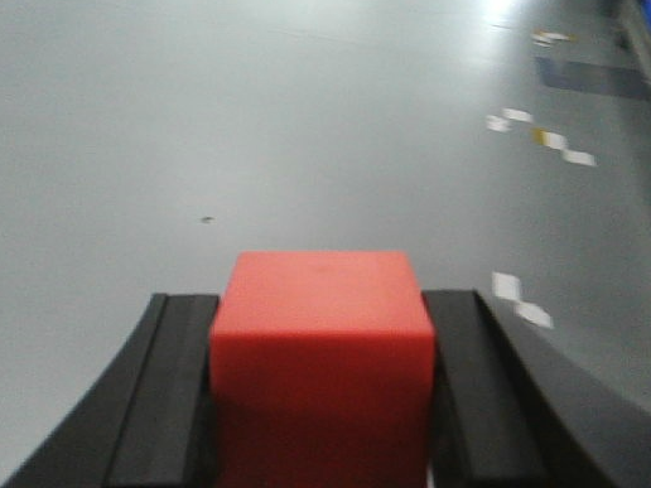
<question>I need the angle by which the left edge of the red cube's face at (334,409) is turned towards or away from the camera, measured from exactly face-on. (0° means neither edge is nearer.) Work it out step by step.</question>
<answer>Normal (right, down, forward): (0.06, 0.47, -0.88)
Result: 6° towards</answer>
